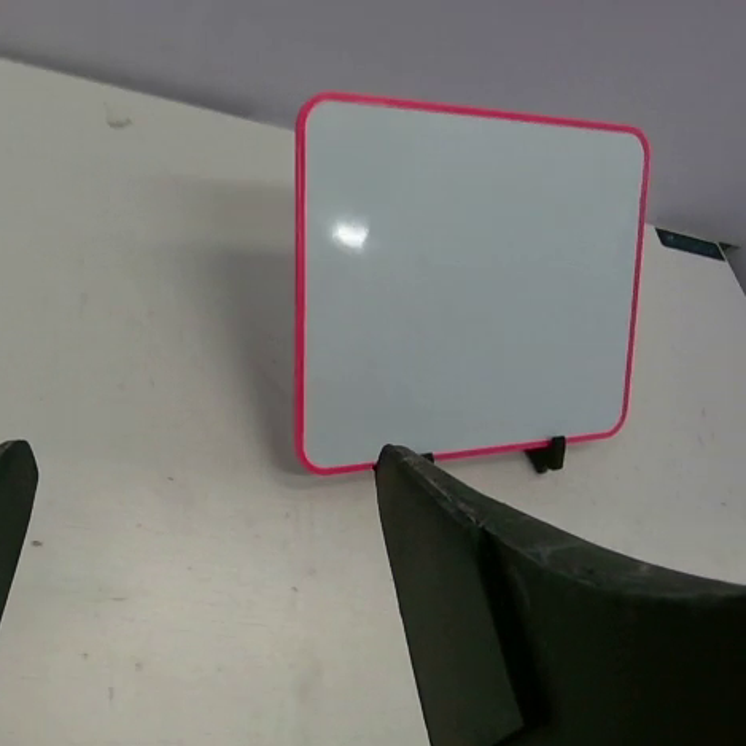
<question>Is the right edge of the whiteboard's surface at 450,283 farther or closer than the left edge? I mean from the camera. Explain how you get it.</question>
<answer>Normal (right, down, forward): (0.53, 0.11, -0.84)
Result: Farther</answer>
